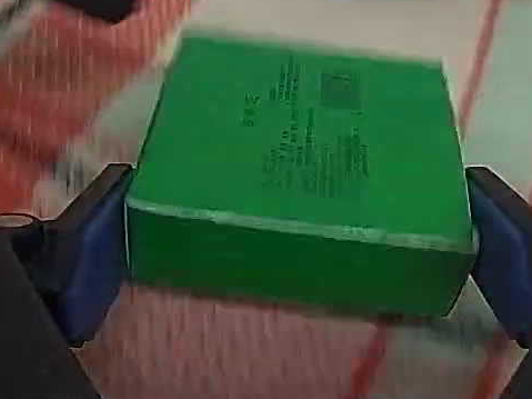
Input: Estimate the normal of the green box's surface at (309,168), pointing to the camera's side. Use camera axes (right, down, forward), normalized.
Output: [0.07, -0.72, -0.69]
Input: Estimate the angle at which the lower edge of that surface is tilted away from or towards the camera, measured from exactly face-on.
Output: towards by 48 degrees
